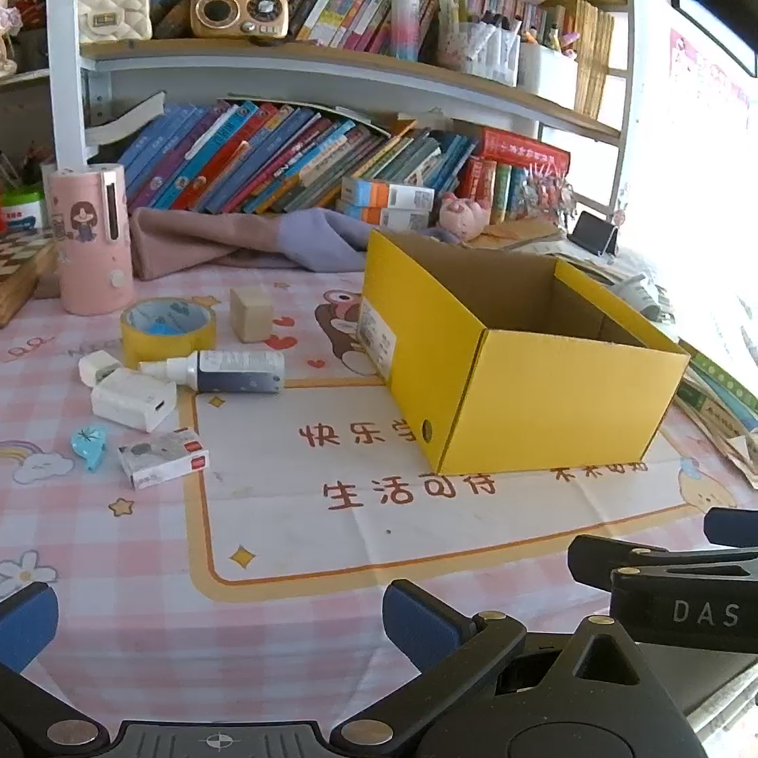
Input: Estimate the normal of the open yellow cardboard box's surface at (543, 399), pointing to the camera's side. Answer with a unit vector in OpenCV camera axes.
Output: [0.31, 0.53, -0.79]
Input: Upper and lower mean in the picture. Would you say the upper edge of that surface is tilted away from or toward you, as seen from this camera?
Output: toward
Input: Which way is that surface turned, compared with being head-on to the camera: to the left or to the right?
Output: right
